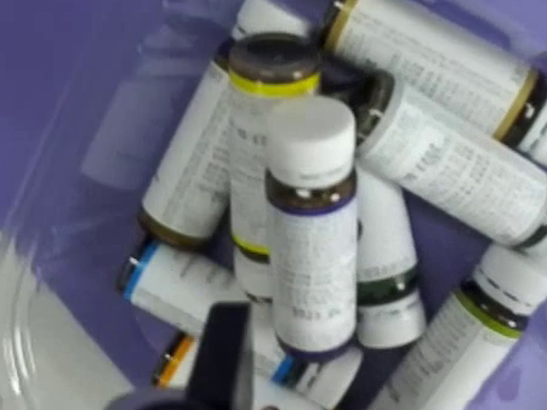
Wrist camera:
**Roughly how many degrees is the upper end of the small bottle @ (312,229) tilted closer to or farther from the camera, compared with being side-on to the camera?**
Closer by 38 deg.

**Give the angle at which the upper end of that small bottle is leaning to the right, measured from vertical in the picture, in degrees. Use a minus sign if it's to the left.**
-2

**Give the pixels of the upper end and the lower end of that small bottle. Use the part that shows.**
(307,96) and (316,361)

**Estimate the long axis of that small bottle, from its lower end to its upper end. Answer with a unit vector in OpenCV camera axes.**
x=-0.05, y=-0.82, z=-0.57

